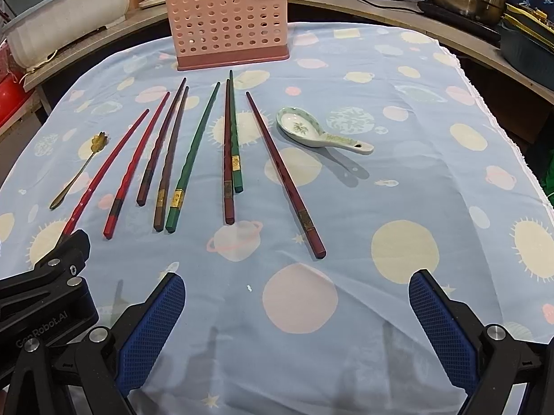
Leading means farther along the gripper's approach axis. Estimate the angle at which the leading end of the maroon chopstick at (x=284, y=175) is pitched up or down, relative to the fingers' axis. 35° up
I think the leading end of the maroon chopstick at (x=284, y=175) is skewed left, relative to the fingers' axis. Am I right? Yes
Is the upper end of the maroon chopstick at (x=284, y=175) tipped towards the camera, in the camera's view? No
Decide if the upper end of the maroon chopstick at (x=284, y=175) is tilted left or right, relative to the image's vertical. Left
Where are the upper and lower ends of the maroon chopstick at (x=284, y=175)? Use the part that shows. (x=246, y=92) and (x=322, y=258)
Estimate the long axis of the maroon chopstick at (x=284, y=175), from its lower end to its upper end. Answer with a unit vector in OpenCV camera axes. (-0.29, -0.74, 0.61)
